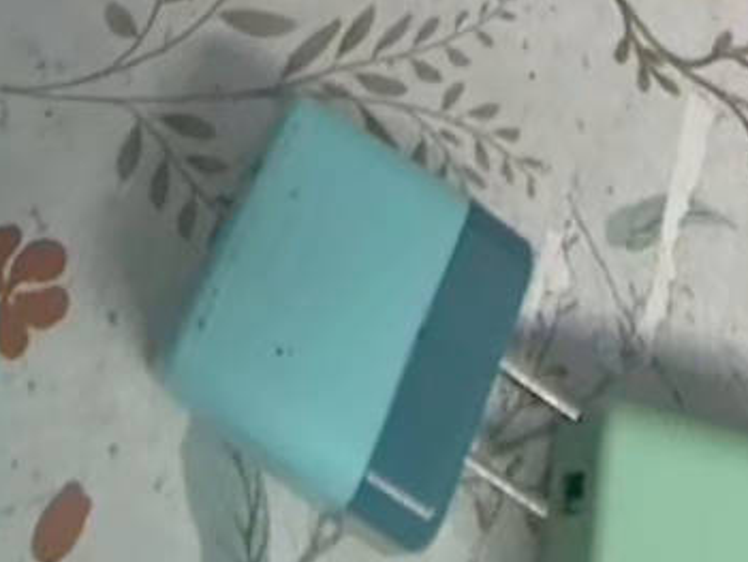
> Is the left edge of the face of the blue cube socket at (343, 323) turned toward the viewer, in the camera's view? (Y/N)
Y
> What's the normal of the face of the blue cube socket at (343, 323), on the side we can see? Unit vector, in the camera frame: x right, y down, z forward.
x=0.19, y=-0.12, z=-0.97
